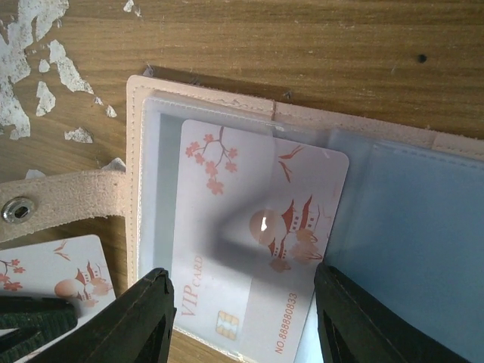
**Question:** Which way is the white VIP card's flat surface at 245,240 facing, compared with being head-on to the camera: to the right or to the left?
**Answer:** Left

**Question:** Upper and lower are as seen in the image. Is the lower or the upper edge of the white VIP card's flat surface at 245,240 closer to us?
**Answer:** Upper

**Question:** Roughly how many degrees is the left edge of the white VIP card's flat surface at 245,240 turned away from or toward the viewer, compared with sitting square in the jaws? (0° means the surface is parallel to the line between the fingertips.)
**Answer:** Away by 23°

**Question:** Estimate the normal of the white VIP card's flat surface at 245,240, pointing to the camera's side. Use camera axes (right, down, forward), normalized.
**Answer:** [-0.40, 0.22, -0.89]

